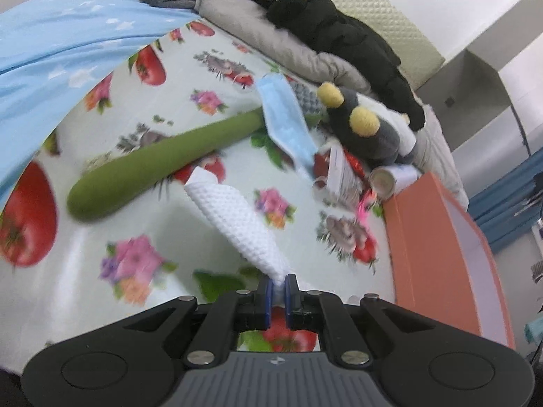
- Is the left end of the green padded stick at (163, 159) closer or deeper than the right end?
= closer
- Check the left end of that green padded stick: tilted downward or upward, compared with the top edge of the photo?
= downward
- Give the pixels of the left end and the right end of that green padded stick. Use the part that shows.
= (69, 214) and (264, 116)
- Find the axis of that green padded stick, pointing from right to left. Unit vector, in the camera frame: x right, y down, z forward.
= (-0.47, 0.46, -0.76)
